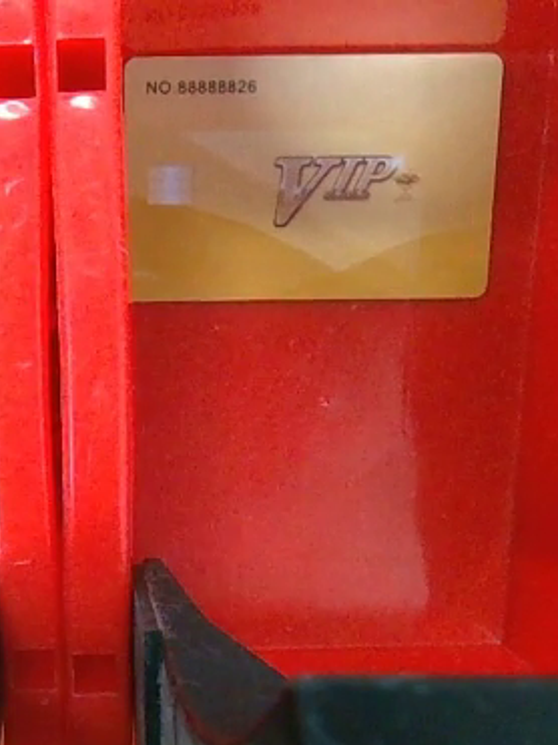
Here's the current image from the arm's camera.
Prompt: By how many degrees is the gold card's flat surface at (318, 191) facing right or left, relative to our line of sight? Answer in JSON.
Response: {"direction": "right", "degrees": 16}

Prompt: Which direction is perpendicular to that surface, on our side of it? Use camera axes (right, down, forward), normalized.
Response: [0.23, 0.10, -0.97]

